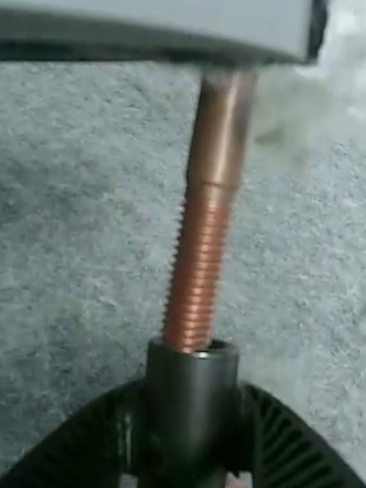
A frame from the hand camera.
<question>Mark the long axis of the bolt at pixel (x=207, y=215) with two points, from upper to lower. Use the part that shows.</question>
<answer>(x=231, y=68) and (x=184, y=353)</answer>
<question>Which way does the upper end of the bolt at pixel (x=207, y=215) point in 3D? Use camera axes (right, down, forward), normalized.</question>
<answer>(0.16, -0.98, -0.10)</answer>
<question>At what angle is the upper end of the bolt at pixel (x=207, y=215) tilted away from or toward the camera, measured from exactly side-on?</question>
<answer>3° toward.</answer>
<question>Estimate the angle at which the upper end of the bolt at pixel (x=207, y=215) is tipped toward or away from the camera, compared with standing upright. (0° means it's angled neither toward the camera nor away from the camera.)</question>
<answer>35° away.</answer>
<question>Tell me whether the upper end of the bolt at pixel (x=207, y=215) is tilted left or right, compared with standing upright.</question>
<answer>Left.</answer>
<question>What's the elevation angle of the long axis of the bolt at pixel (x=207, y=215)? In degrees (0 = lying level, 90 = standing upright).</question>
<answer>52°.</answer>
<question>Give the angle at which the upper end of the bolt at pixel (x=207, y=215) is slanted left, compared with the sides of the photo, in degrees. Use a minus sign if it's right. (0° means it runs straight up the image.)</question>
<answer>-9</answer>
